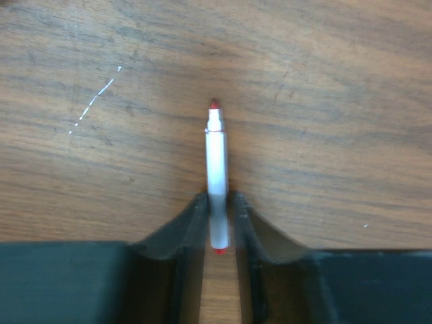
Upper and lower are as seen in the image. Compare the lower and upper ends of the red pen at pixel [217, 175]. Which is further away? Lower
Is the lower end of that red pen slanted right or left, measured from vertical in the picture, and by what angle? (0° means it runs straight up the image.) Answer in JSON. {"direction": "right", "degrees": 2}
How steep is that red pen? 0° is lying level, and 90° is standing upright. 5°
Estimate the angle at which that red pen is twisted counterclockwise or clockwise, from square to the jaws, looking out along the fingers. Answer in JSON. {"direction": "counterclockwise", "degrees": 2}
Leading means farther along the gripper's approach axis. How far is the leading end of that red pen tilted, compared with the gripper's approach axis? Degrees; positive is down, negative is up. -53
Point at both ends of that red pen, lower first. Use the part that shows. [220, 252] and [214, 99]
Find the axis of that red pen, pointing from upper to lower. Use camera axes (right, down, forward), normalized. x=0.04, y=0.97, z=0.22
